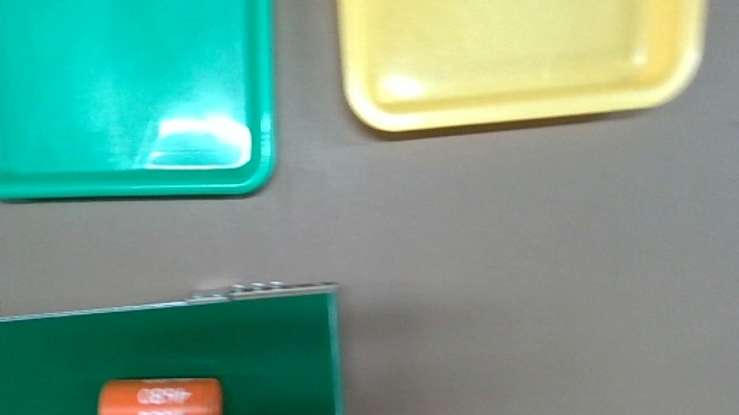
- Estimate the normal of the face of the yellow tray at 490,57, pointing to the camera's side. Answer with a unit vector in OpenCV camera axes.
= x=0.14, y=-0.01, z=-0.99
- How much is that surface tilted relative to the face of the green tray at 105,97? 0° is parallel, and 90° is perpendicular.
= 1 degree.
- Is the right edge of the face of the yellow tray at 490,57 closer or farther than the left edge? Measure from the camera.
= Farther.
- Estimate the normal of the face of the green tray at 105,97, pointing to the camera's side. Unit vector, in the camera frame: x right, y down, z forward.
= x=0.13, y=-0.03, z=-0.99
